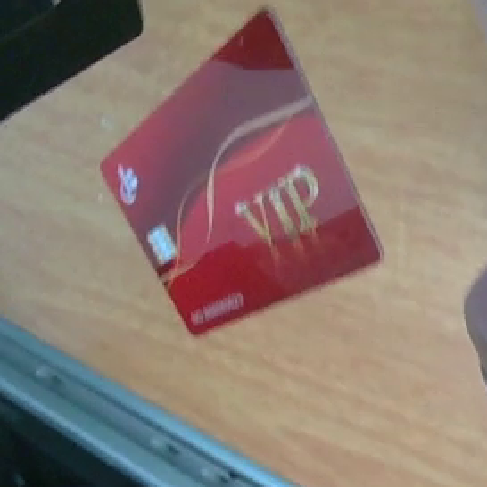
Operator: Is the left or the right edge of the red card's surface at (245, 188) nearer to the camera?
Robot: The right edge
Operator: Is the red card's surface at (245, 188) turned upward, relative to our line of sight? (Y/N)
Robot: N
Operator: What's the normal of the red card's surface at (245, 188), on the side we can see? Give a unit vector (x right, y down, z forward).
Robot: x=-0.73, y=0.33, z=-0.60
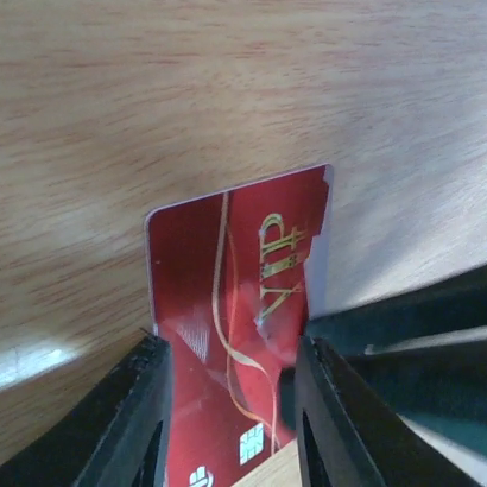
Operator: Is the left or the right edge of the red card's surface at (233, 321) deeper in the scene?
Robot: The right edge
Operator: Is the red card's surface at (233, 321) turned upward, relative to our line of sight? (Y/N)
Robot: N
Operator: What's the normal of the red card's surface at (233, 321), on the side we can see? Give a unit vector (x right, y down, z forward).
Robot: x=0.65, y=0.33, z=-0.68
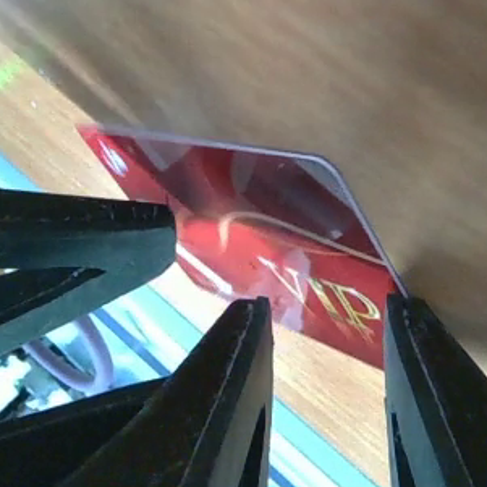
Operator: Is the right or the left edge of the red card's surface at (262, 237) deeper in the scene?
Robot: The left edge
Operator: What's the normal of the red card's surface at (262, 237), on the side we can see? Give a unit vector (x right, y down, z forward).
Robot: x=-0.65, y=0.70, z=-0.31
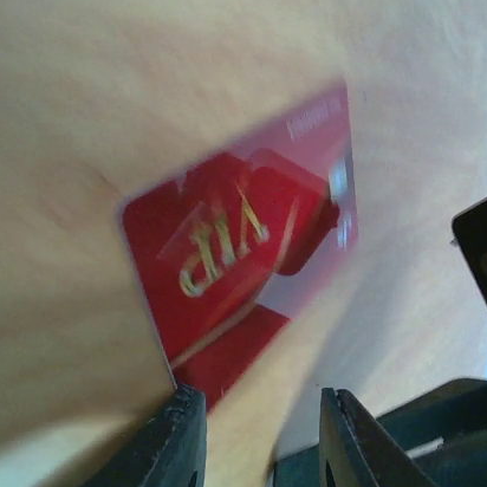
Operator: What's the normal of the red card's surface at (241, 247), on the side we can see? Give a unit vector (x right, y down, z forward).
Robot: x=0.79, y=0.15, z=-0.60
